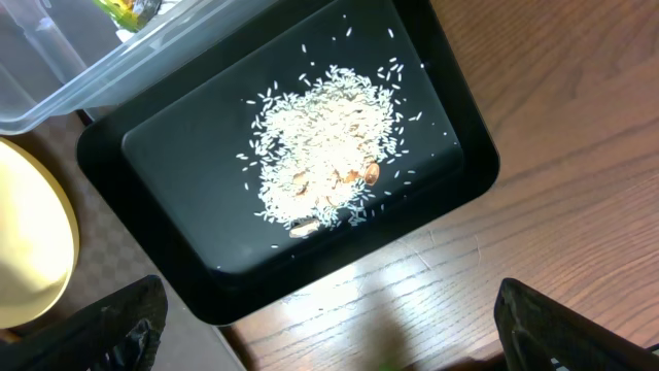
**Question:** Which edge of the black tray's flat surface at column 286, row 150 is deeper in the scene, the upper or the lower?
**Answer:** the lower edge

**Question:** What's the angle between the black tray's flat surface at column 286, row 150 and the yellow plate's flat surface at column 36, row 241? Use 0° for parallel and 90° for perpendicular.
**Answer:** 2 degrees

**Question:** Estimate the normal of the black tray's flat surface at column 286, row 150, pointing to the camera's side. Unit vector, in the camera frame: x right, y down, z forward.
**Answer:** (0.00, 0.26, -0.96)

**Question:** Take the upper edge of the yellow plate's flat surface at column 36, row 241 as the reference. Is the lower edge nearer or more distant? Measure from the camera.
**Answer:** more distant

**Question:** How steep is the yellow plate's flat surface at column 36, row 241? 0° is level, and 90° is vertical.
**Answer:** 1 degree

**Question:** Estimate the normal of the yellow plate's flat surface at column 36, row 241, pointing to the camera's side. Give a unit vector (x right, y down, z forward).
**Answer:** (0.04, 0.26, -0.96)

